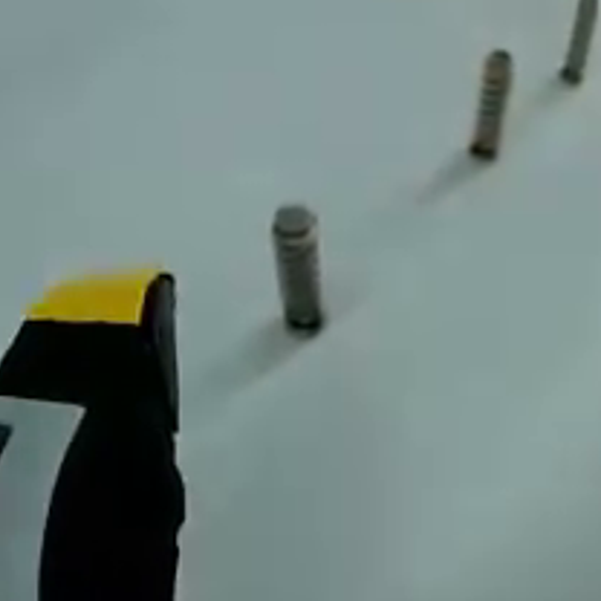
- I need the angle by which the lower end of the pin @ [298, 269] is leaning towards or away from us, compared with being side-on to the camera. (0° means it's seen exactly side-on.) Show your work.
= Ends: lower [305, 331]; upper [293, 206]
Axis, upper to lower (right, down, forward): (0.05, 0.63, 0.78)
Result: 49 degrees away
